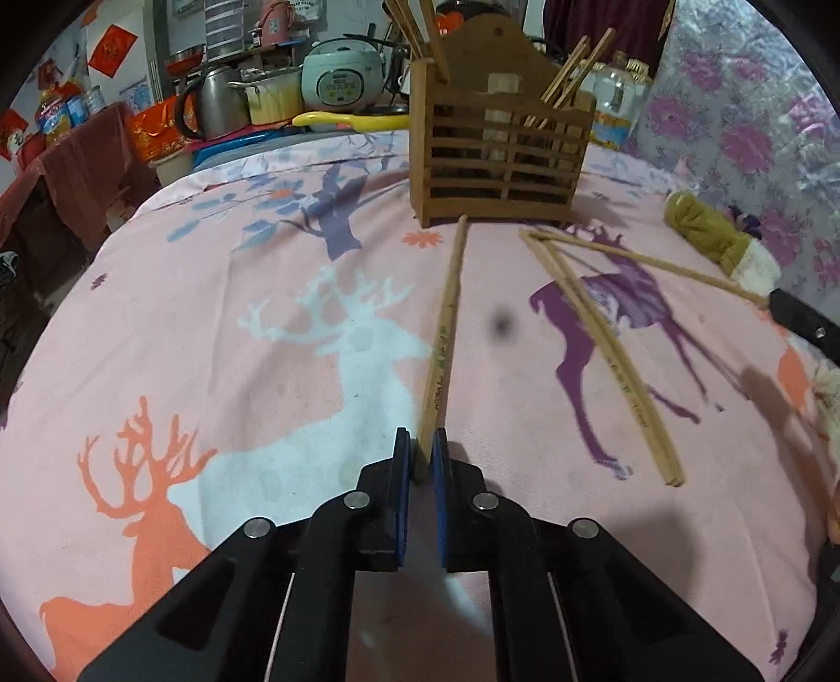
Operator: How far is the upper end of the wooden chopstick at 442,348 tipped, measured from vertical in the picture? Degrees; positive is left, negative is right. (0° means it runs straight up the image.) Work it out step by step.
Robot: Ends: upper 463,215; lower 418,481
Result: -10
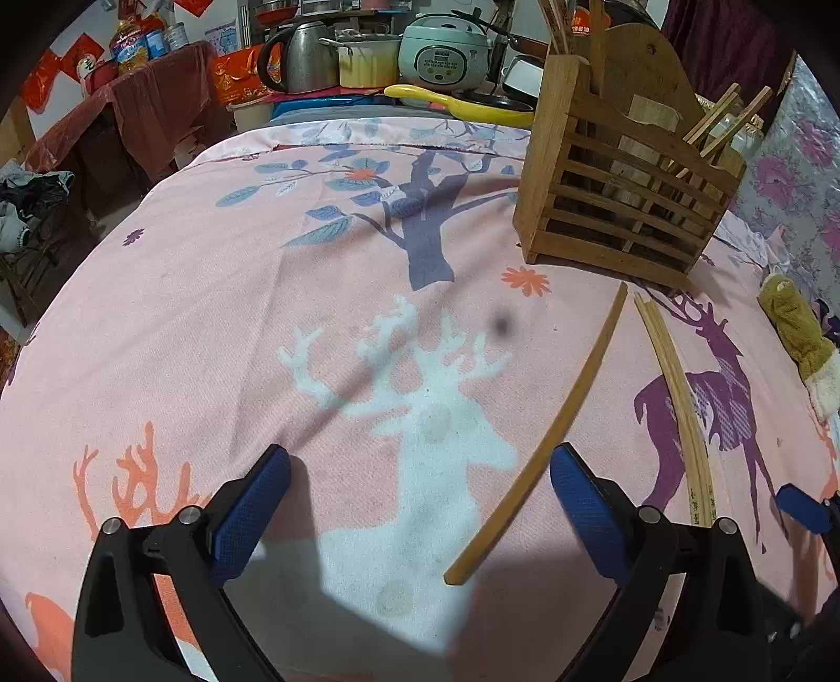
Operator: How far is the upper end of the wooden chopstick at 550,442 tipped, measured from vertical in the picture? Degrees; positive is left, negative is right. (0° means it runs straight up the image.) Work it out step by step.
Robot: Ends: upper 626,283; lower 448,585
Result: -30
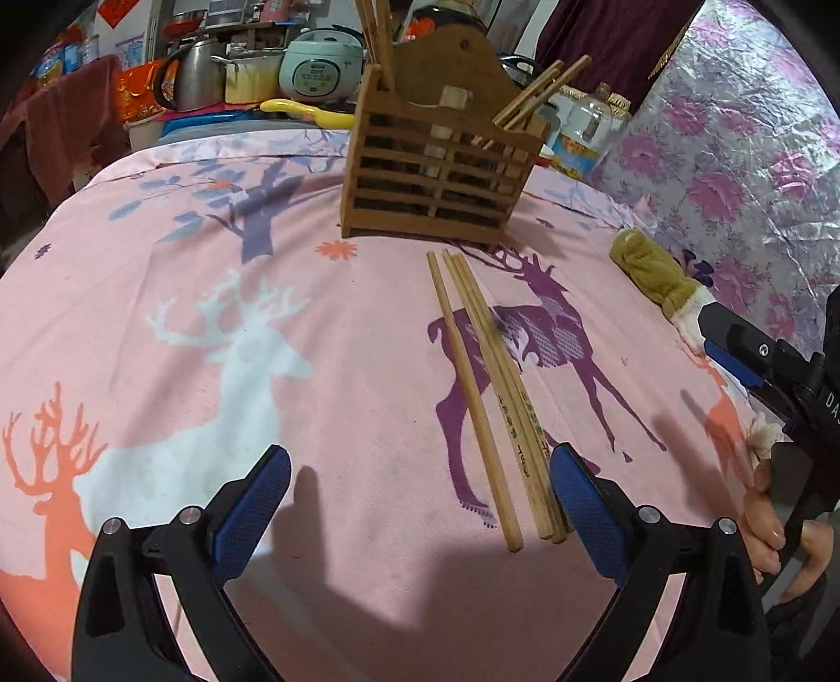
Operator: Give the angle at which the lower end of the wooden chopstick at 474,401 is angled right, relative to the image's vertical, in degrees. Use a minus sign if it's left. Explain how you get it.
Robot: Ends: lower 515,551; upper 427,252
Result: 16
